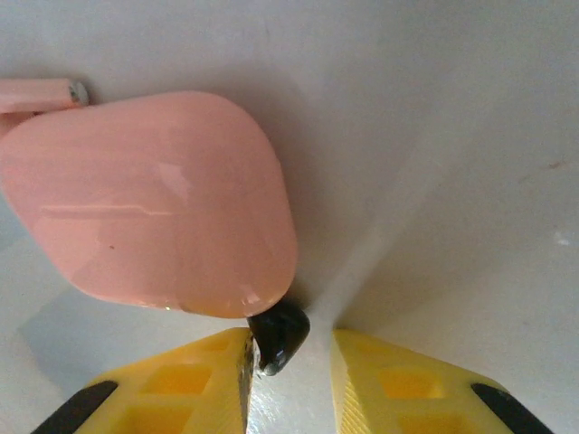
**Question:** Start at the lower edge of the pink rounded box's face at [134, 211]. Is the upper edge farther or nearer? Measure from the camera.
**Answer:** nearer

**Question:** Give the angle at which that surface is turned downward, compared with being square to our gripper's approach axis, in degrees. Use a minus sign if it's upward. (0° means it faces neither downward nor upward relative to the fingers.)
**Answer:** 6

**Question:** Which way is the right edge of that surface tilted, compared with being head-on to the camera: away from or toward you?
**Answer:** toward

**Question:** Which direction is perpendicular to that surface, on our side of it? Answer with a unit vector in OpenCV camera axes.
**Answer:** x=-0.30, y=0.52, z=-0.80

